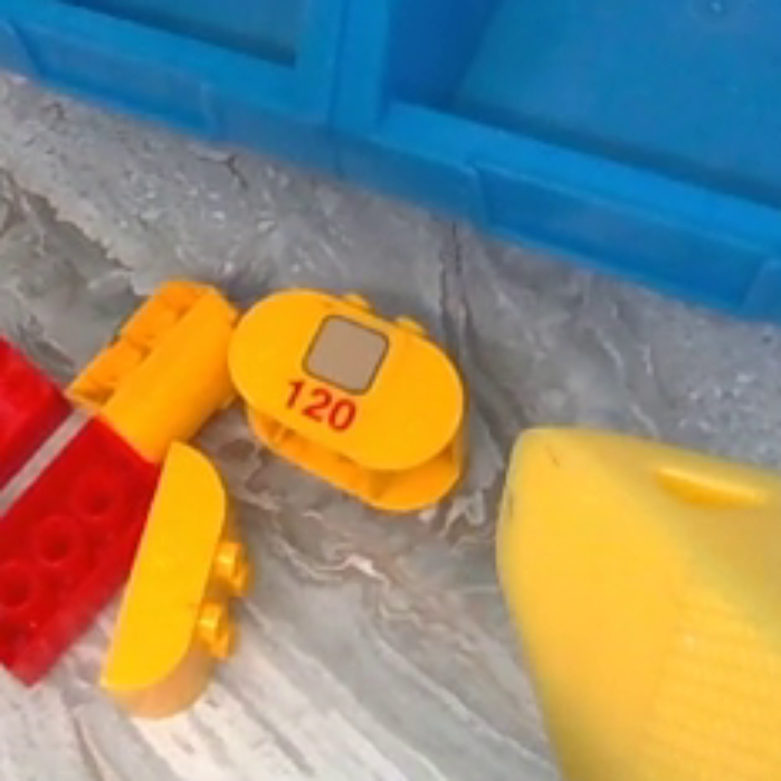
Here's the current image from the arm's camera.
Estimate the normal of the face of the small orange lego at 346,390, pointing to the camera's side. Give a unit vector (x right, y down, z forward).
x=-0.06, y=-0.40, z=-0.91

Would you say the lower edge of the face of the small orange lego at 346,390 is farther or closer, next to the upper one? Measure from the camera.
Closer

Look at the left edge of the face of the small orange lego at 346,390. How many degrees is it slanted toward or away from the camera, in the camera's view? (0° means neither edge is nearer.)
Away by 5°

